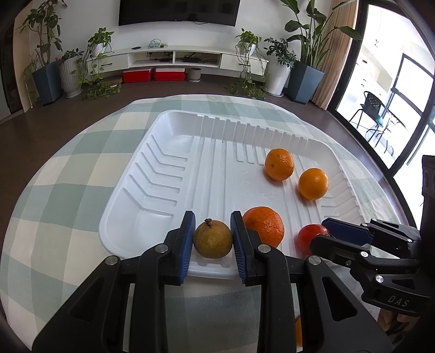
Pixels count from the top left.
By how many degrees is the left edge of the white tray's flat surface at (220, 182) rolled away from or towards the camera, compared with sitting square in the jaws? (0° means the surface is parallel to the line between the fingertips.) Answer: 8 degrees towards
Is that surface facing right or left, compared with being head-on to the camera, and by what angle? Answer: 13 degrees right
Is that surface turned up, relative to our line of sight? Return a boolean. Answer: True
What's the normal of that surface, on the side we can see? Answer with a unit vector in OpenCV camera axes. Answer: (0.17, -0.65, -0.74)
